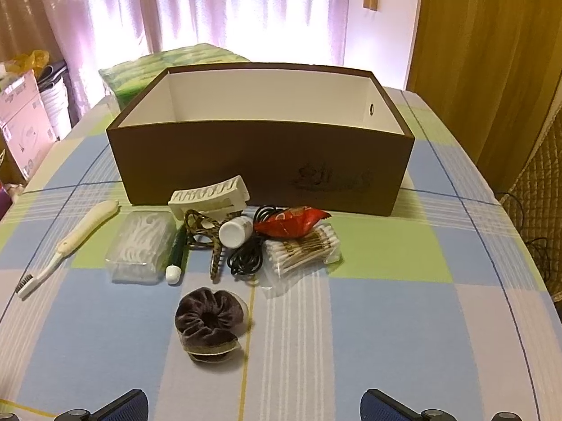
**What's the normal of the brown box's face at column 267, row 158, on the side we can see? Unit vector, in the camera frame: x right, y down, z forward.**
(-0.05, 0.67, -0.74)

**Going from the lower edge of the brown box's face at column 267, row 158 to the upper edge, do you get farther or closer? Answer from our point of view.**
closer

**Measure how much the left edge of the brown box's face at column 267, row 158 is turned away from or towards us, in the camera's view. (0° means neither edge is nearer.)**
5° away

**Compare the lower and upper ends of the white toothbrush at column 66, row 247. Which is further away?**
upper

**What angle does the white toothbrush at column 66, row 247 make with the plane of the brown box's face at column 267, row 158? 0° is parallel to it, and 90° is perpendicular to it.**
68°

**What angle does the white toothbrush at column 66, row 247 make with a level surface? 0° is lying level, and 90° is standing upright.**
1°

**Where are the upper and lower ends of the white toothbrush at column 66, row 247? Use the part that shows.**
column 115, row 198 and column 21, row 301

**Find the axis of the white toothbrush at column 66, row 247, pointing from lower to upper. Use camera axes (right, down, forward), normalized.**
(0.42, -0.59, 0.69)

